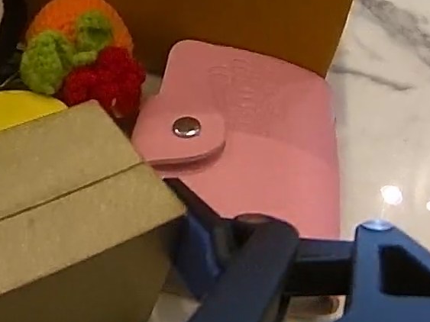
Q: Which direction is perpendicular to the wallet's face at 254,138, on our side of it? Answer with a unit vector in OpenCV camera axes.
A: (0.25, -0.63, -0.73)
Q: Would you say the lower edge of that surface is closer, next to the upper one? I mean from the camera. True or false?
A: True
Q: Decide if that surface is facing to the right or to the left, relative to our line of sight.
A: Right
